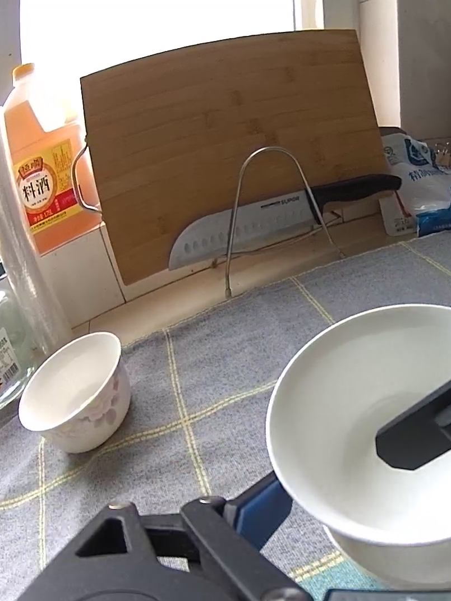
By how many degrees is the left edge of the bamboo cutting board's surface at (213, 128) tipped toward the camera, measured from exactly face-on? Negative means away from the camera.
11
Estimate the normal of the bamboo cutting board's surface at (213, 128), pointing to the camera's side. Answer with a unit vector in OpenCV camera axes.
(0.21, 0.09, -0.97)
